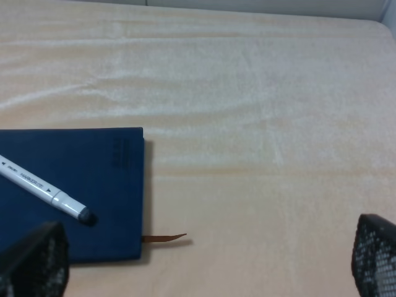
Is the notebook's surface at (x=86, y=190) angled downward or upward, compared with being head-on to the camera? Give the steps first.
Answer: Normal (right, down, forward): x=0.06, y=-0.60, z=-0.80
Result: Upward
